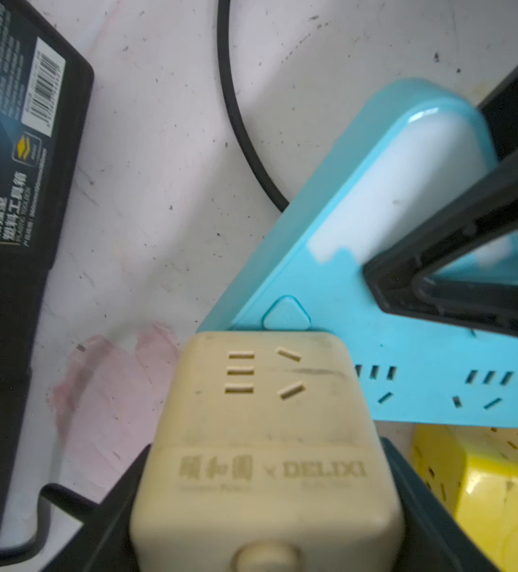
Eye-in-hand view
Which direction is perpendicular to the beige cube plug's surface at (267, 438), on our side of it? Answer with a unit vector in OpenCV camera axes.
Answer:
[0.01, -0.87, -0.49]
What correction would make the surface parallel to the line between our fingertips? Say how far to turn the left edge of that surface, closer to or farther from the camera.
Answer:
turn it 1 deg farther from the camera
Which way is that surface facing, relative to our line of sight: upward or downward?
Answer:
up
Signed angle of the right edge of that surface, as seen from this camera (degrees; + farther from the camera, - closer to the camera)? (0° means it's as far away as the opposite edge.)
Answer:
2
